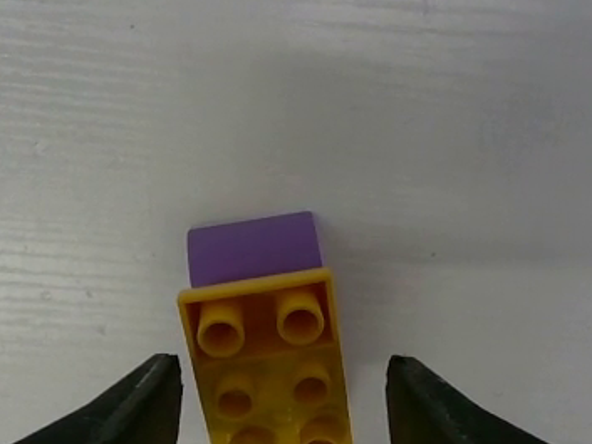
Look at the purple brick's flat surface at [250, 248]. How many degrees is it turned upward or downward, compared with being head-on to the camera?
upward by 58°

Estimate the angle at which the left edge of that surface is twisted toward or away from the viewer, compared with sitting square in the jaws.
away from the viewer by 6°

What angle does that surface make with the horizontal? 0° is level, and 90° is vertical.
81°

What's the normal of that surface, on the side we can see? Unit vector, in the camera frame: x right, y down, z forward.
[-0.11, -0.86, -0.50]

